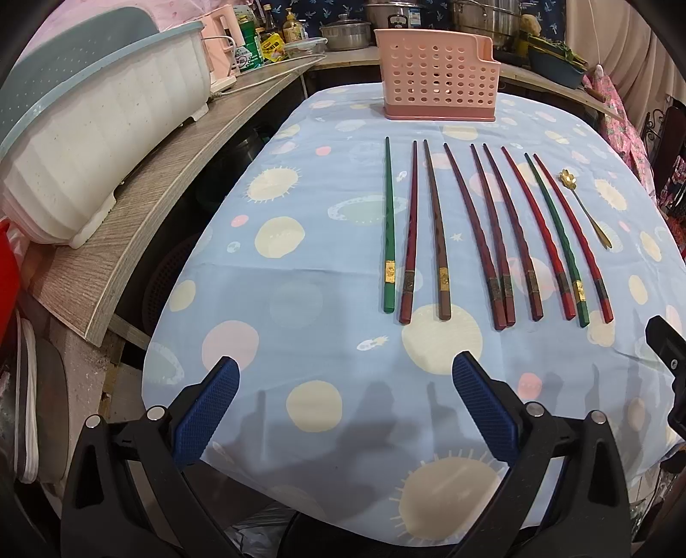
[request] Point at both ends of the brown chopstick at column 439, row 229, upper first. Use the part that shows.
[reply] column 424, row 139 and column 445, row 320
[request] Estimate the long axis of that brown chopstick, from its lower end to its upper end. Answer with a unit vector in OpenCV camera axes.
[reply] x=0.15, y=-0.84, z=0.52
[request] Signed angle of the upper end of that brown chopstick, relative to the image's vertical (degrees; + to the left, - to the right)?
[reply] 7
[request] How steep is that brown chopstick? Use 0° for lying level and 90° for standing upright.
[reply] 0°
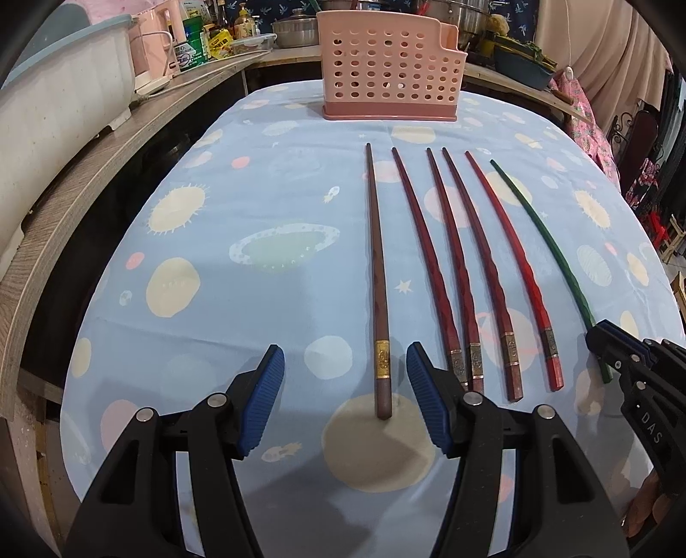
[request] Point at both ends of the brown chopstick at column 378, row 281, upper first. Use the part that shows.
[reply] column 367, row 143 and column 383, row 420
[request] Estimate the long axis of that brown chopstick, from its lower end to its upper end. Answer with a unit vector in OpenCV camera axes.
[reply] x=0.03, y=-0.84, z=0.55
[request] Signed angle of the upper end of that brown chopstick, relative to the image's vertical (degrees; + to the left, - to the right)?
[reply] 3
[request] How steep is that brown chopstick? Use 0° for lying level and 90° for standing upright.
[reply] 0°
